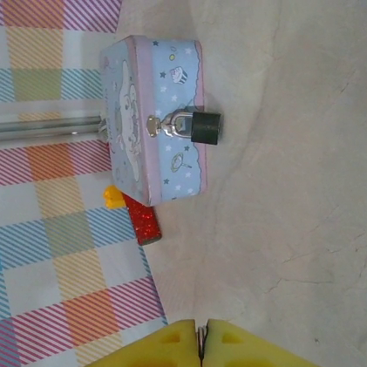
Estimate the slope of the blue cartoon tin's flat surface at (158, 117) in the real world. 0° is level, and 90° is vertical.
88 degrees
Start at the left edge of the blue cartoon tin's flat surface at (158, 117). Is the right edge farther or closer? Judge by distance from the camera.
farther
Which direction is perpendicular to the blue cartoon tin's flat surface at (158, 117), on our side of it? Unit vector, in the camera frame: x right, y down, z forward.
x=0.49, y=0.17, z=-0.85
